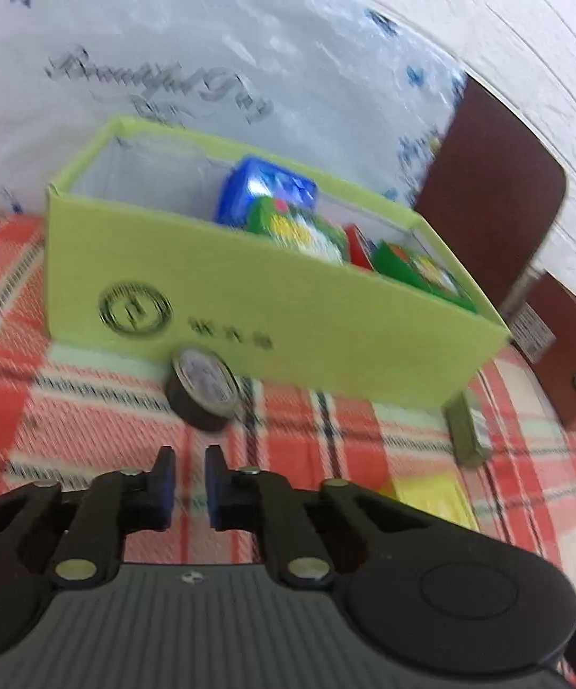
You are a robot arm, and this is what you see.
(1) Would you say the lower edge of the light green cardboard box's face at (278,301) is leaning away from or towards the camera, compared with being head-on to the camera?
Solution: away
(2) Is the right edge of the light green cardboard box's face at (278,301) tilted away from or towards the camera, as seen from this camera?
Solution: away
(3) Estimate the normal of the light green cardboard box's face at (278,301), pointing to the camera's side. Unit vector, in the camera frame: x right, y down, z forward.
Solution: (0.14, 0.71, -0.69)
